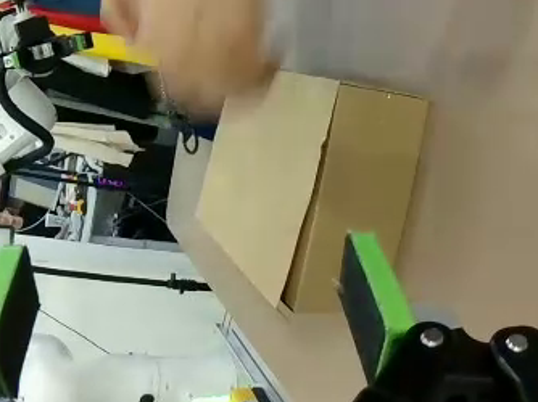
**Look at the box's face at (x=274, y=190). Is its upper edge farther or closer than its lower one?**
farther

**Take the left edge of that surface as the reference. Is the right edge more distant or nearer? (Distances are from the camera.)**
nearer

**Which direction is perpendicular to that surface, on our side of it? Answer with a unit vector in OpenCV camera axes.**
[-0.91, -0.09, -0.41]

